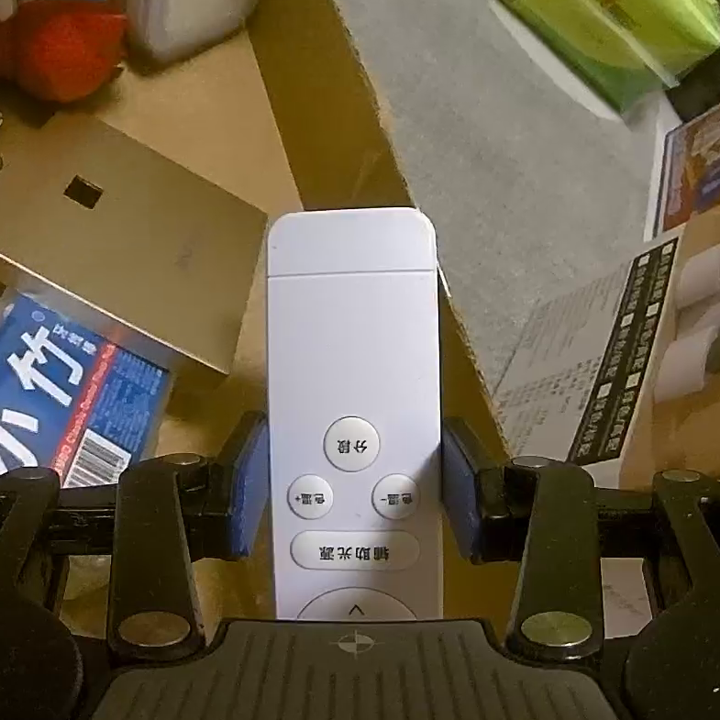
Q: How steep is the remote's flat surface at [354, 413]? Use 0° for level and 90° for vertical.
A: 37 degrees
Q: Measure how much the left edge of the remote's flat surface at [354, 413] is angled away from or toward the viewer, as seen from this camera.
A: away from the viewer by 4 degrees
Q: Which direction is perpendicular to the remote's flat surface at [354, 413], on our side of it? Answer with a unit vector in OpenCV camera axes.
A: x=-0.06, y=-0.05, z=-1.00
